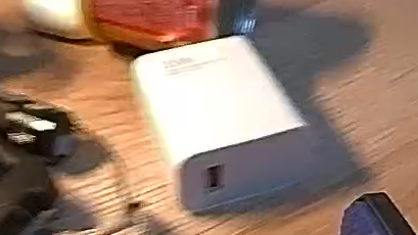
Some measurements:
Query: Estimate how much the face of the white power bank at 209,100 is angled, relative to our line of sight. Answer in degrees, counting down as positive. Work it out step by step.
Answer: Normal (right, down, forward): [-0.02, -0.74, -0.67]
Result: -49
